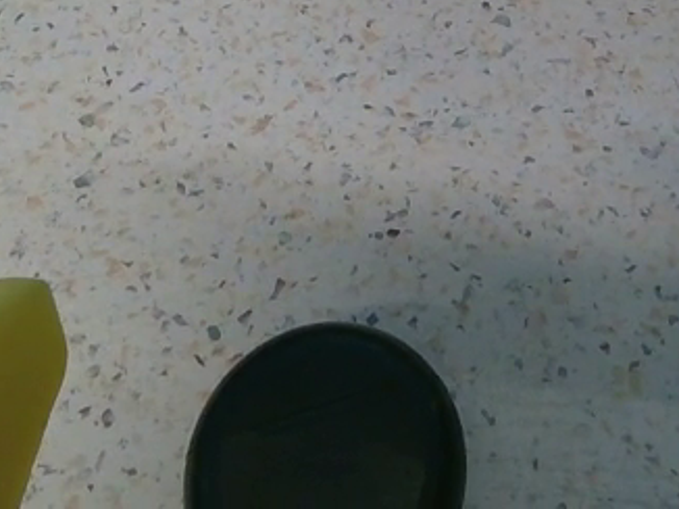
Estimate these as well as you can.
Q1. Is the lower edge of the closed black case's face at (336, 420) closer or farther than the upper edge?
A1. closer

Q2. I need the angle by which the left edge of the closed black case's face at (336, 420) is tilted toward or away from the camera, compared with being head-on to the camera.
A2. 8 deg away from the camera

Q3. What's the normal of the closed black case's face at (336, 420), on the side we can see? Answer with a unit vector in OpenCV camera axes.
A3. x=-0.14, y=-0.42, z=-0.89

